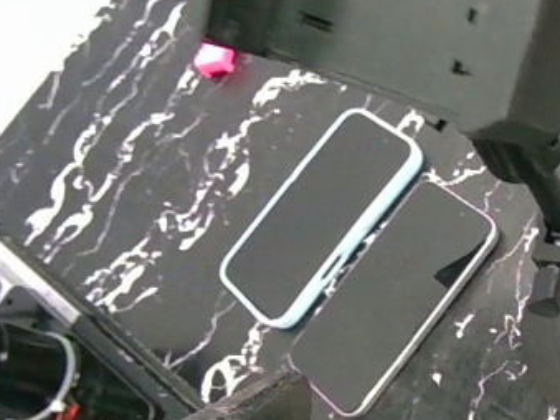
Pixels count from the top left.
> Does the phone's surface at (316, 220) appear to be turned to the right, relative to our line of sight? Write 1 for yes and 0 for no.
0
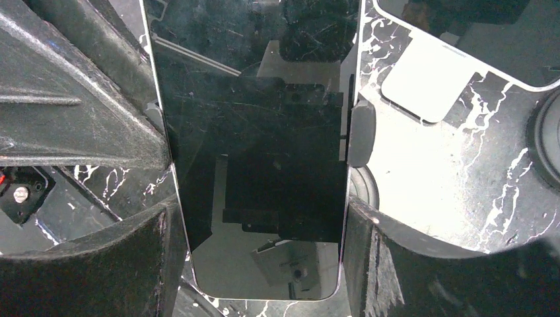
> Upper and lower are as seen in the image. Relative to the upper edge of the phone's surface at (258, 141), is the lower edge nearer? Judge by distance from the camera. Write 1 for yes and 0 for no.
0
